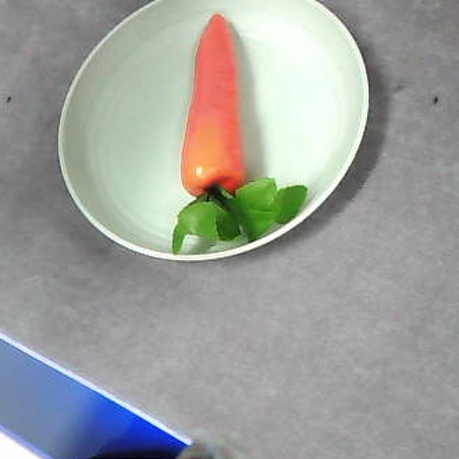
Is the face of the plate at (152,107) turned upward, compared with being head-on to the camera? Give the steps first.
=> Normal (right, down, forward): x=-0.22, y=-0.42, z=-0.88
Result: yes
